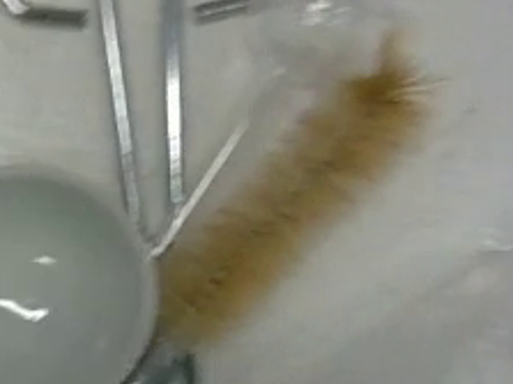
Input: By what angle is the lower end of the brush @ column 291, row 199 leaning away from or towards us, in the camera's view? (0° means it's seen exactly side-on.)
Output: towards us by 21°
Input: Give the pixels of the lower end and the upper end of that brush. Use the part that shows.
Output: column 164, row 329 and column 432, row 55
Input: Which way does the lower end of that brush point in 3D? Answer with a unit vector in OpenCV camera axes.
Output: x=-0.64, y=0.69, z=-0.34
